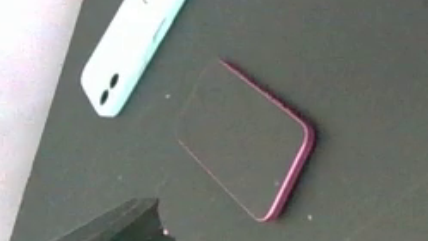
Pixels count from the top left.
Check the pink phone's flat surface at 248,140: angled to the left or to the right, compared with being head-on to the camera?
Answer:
left
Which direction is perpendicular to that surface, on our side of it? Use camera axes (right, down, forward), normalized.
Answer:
[-0.80, -0.21, -0.56]
